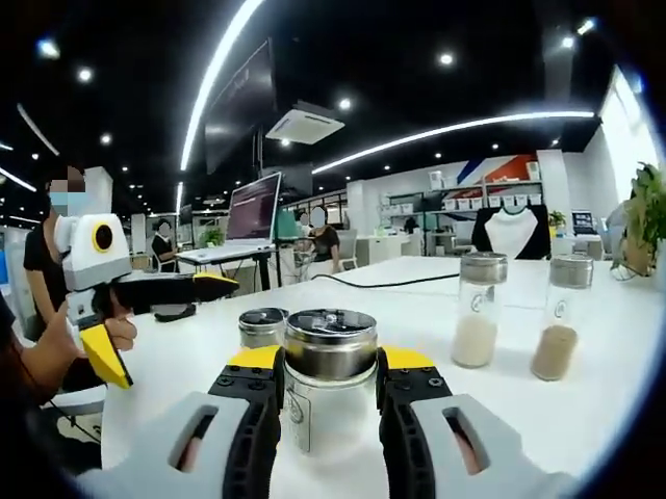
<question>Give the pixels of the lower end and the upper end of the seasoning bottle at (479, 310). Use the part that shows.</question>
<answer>(468, 367) and (483, 253)</answer>
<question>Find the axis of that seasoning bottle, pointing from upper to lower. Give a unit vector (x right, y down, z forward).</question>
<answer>(0.05, 1.00, 0.07)</answer>
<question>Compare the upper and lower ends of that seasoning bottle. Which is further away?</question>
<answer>the lower end</answer>
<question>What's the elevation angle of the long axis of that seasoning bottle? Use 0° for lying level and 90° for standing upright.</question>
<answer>88 degrees</answer>
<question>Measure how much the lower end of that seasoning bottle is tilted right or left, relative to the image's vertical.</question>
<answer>left by 8 degrees</answer>
